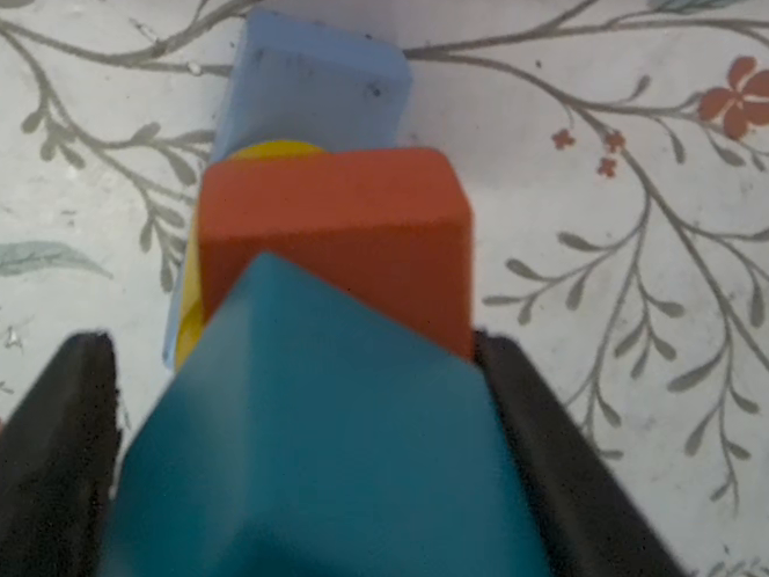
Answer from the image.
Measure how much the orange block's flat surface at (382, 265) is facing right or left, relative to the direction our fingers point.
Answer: 1° right.
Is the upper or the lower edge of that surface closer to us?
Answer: Upper.
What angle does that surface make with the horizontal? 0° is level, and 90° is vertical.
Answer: 6°.
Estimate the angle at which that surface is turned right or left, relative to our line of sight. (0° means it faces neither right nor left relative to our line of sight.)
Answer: 9° right.
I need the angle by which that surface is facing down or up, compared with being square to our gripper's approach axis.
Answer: 19° up.
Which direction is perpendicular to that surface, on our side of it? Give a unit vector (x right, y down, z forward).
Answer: x=0.14, y=0.50, z=-0.85
